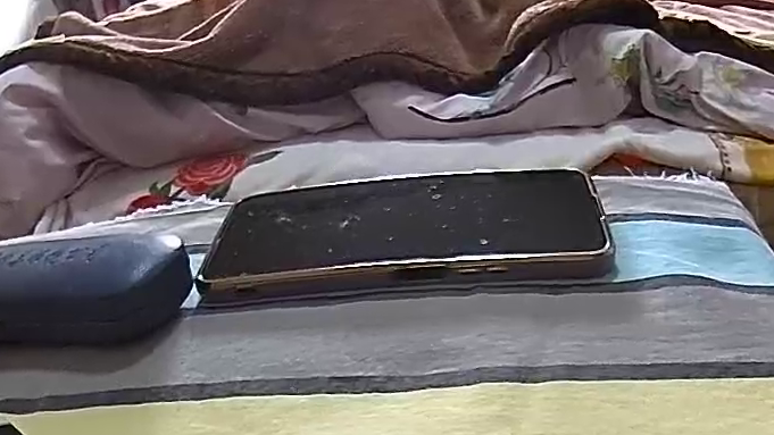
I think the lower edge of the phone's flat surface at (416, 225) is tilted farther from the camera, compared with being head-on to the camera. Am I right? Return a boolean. False
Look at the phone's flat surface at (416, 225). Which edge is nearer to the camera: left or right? The right edge
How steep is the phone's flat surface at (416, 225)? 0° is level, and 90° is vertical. 4 degrees
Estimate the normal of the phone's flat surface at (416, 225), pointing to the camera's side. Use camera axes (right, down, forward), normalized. (-0.14, -0.86, -0.50)
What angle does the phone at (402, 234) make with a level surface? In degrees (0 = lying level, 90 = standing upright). 0 degrees
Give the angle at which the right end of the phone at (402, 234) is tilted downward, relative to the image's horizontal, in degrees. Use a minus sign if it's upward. -5
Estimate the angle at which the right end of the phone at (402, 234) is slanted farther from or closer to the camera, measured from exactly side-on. 6 degrees closer to the camera
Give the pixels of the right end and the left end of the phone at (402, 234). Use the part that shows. (611, 223) and (195, 259)
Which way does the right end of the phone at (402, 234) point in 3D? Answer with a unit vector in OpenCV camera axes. (0.99, -0.10, -0.11)
